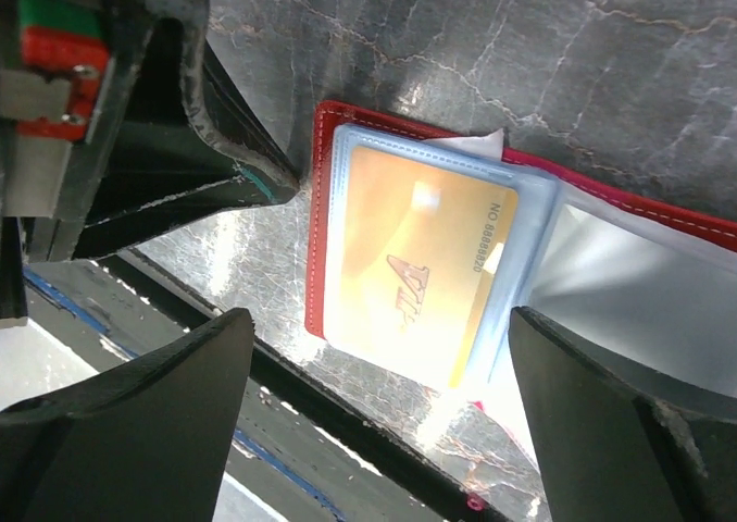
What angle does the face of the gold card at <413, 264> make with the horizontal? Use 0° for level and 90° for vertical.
2°
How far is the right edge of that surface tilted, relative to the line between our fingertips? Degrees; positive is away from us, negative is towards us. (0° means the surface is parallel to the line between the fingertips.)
-24
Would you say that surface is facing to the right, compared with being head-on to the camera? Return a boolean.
false
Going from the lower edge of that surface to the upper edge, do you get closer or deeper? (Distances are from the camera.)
closer
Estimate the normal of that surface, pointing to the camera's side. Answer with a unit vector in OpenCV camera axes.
[-0.44, 0.47, -0.77]
